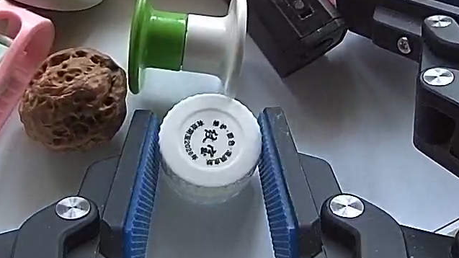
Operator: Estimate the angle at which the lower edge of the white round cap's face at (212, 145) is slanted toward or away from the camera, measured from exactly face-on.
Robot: 17 degrees toward the camera.
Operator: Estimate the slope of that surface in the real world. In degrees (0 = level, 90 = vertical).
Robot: 4 degrees.
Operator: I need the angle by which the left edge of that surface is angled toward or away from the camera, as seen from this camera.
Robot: 5 degrees toward the camera.
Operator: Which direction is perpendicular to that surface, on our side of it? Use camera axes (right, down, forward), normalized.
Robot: (0.12, -0.32, -0.94)
